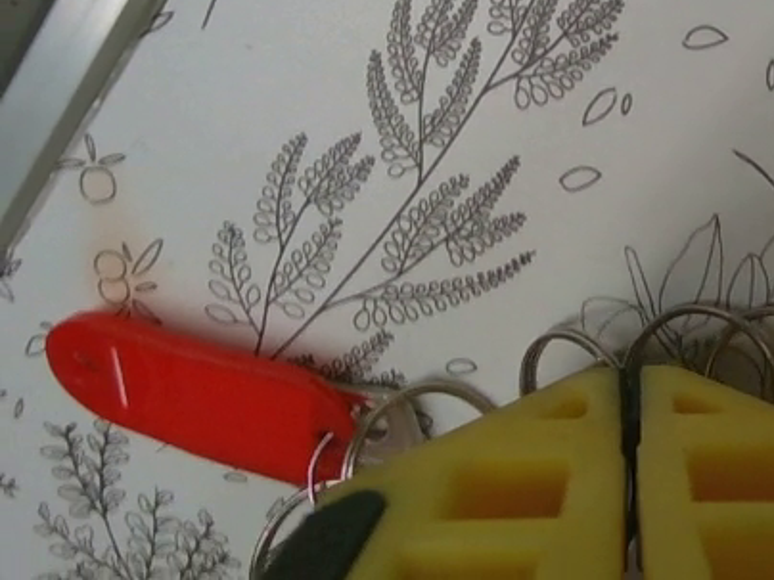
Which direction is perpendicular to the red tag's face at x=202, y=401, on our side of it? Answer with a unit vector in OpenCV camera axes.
[-0.37, 0.44, -0.81]
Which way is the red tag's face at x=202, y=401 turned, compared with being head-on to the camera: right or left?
left
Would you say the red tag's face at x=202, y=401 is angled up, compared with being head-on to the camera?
no
